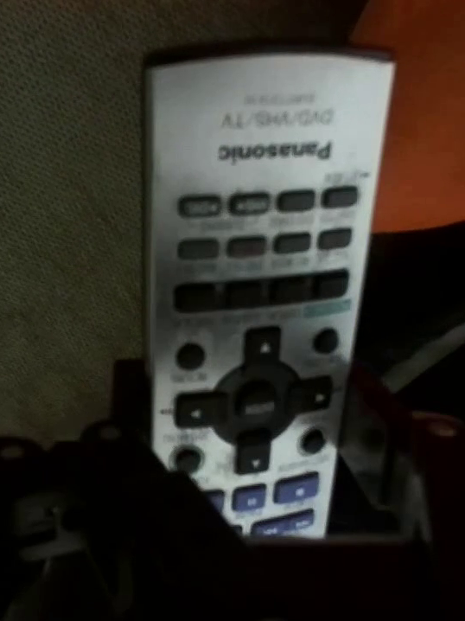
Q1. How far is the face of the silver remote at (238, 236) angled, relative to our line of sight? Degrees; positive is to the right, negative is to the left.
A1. 19

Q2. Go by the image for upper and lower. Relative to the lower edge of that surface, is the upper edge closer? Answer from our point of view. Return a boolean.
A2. True

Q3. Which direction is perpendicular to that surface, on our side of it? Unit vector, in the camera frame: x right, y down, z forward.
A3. x=0.31, y=0.37, z=-0.87

